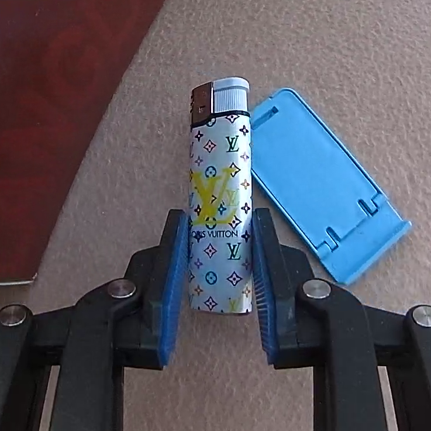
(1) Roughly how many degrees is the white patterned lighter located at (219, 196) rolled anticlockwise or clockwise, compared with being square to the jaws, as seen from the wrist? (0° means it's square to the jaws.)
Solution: 0°
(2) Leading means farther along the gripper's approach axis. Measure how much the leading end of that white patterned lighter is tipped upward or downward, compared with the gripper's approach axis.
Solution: Up by 57°
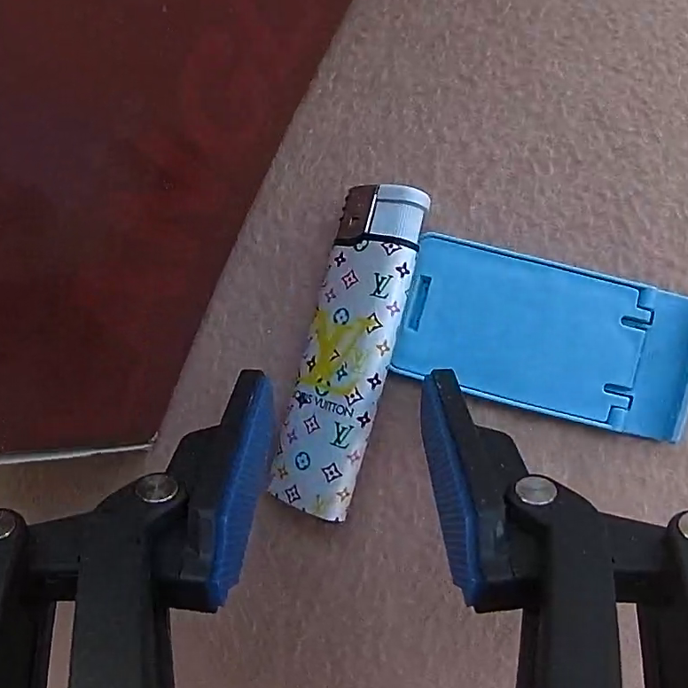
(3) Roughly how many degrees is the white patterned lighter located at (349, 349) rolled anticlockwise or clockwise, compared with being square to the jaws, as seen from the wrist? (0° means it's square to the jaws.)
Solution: Clockwise by 15°
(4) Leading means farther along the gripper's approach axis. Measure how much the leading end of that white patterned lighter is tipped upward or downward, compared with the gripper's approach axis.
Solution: Up by 64°
